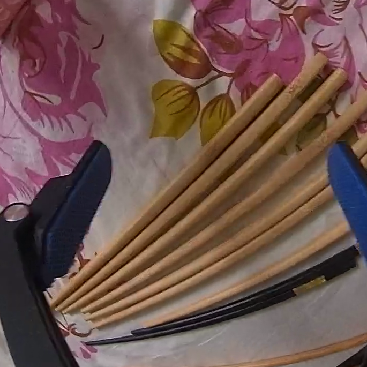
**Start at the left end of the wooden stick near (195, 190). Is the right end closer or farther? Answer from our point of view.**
closer

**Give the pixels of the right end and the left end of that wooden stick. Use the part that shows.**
(324, 56) and (58, 309)

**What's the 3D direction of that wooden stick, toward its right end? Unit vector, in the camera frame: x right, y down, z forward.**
[0.67, -0.67, -0.32]

